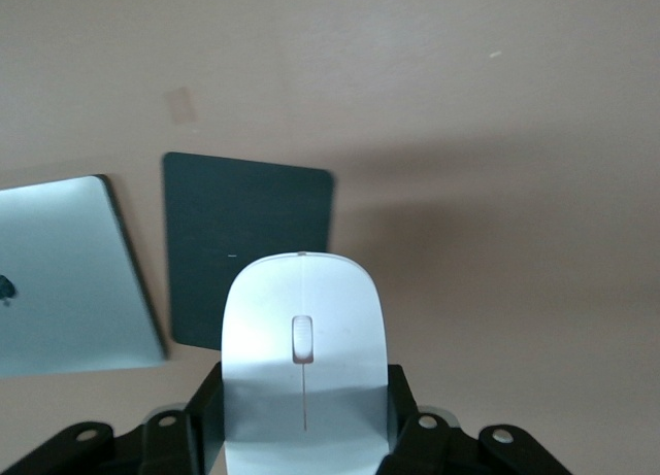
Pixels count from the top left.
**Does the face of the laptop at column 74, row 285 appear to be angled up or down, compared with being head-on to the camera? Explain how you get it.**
Normal (right, down, forward): x=-0.12, y=0.32, z=-0.94
Result: down

